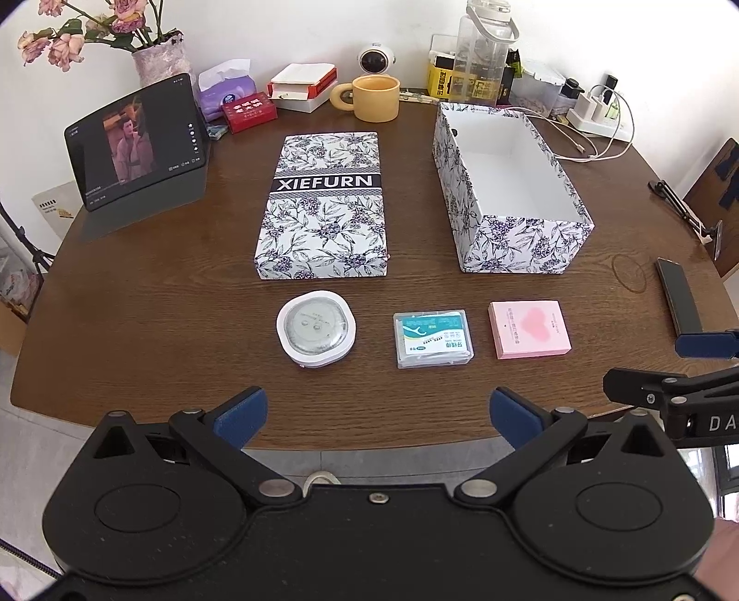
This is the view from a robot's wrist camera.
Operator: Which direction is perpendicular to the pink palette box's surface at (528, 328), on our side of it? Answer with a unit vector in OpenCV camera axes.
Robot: x=0.01, y=-0.51, z=-0.86
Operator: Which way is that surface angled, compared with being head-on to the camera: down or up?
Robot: up
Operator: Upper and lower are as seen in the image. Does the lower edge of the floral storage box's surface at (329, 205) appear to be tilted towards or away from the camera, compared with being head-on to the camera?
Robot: towards
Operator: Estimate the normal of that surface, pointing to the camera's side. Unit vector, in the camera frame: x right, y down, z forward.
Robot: x=0.00, y=-0.53, z=-0.85
